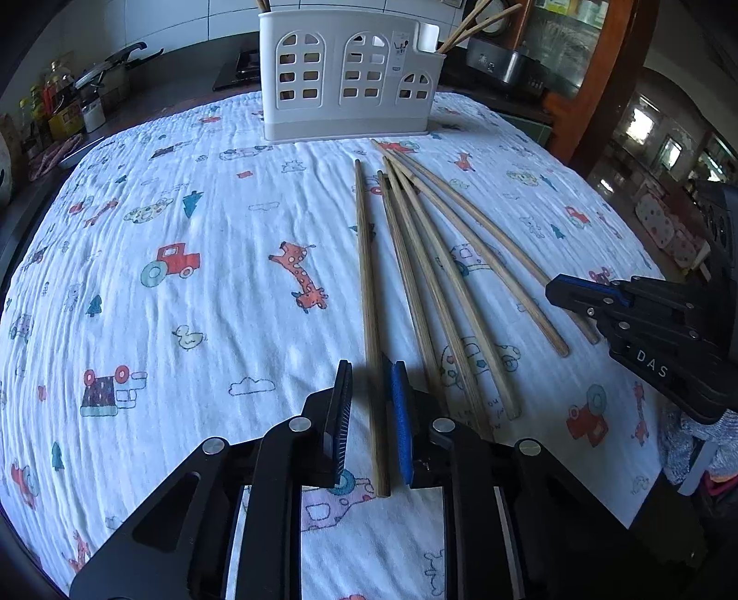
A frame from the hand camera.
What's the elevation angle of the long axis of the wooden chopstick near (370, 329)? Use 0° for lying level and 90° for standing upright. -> 2°.
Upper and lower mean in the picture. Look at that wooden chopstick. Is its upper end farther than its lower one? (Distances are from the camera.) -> Yes.
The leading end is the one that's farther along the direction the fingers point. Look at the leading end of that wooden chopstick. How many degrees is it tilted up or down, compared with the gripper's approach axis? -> Up by 42°.
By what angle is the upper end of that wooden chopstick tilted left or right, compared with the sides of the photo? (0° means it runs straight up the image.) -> Left by 5°.
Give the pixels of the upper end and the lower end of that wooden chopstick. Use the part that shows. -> (358, 159) and (384, 497)
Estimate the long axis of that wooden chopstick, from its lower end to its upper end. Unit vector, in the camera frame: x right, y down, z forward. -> x=-0.07, y=-0.84, z=0.53
